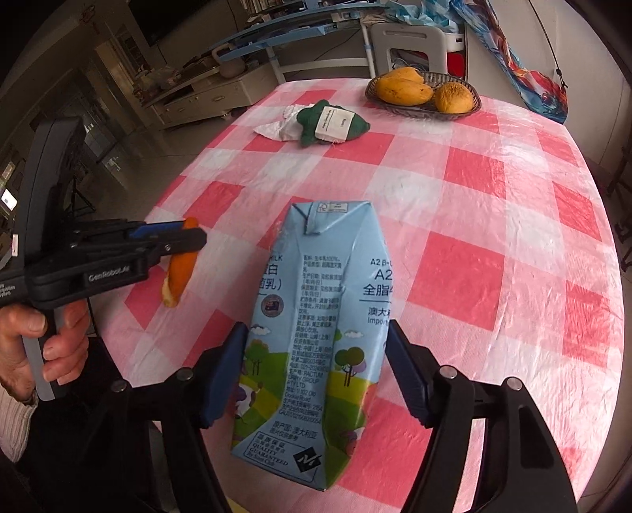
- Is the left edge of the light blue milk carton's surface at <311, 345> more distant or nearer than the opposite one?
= More distant
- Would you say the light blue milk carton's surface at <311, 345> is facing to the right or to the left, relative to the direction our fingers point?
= To the left
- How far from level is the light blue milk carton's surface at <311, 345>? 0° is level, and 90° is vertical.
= 8°
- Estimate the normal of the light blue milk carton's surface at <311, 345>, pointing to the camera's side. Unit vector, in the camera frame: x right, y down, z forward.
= (-0.25, -0.39, -0.89)
